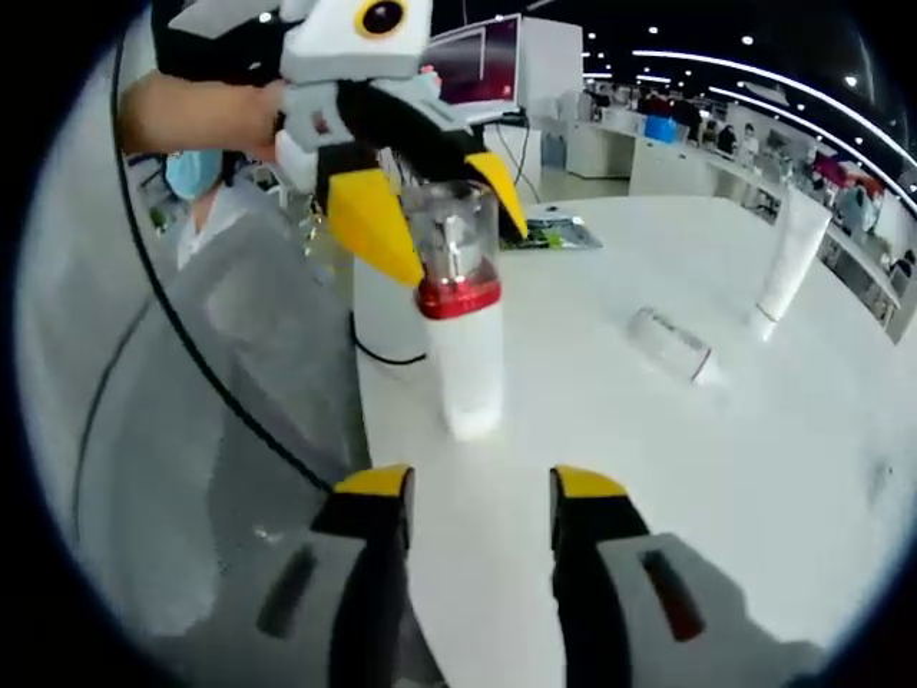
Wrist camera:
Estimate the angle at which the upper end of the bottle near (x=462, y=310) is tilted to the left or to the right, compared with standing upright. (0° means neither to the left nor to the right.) 2 deg right
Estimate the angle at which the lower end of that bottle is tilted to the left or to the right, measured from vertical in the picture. 5 deg right
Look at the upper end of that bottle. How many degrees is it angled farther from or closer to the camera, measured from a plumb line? 3 deg farther
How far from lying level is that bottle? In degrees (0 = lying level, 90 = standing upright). 86 deg
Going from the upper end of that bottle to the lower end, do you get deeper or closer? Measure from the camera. Deeper
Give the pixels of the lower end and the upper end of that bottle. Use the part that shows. (x=474, y=439) and (x=453, y=181)
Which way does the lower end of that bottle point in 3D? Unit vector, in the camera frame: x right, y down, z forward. (0.08, 0.74, 0.67)
